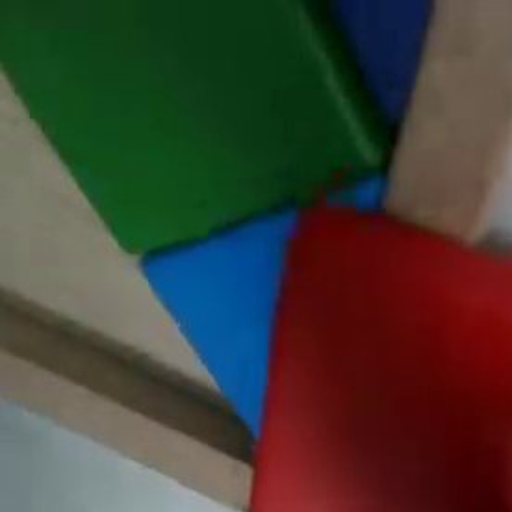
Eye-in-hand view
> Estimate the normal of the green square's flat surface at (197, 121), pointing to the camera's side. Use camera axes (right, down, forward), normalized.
[-0.46, 0.44, -0.77]
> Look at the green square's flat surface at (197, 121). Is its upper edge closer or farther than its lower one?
Closer
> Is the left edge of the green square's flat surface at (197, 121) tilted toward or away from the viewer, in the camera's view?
Away
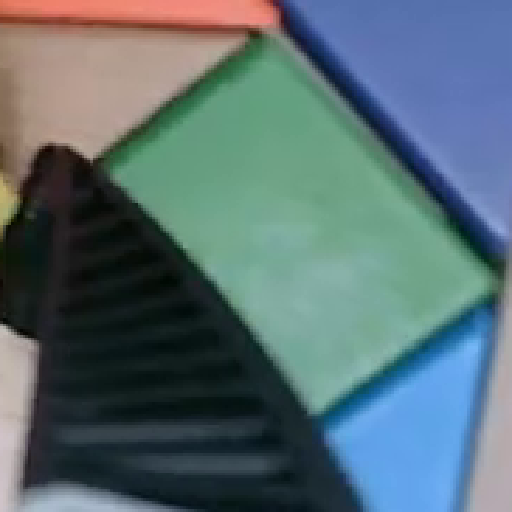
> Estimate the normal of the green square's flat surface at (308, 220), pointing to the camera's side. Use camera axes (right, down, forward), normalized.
[0.30, 0.41, -0.86]
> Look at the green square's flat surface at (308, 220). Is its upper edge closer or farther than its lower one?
Closer
